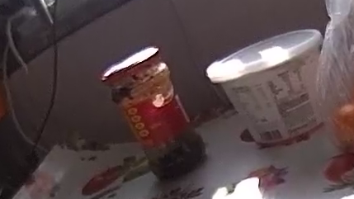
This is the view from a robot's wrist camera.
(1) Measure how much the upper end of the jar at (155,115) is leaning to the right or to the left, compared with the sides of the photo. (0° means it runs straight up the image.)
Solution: To the left by 26°
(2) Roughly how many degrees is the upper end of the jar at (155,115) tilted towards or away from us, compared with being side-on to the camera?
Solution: Towards us by 13°
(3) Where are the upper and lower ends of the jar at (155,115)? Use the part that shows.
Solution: (127,57) and (184,173)
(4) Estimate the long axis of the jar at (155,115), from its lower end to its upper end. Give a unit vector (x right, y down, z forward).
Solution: (-0.43, -0.88, -0.21)
